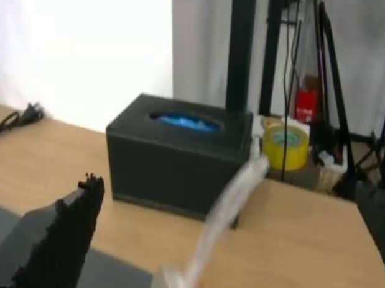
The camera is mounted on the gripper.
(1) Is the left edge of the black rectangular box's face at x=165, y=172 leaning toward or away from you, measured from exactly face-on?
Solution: away
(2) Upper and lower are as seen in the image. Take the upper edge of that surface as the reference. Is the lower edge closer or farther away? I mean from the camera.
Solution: farther away
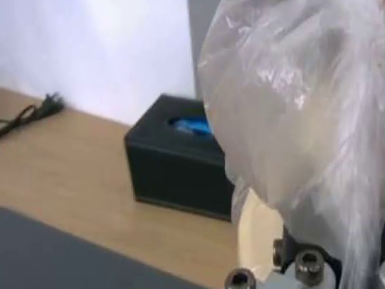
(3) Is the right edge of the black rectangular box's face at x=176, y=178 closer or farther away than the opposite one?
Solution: closer
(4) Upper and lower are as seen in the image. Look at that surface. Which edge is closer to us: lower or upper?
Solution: upper
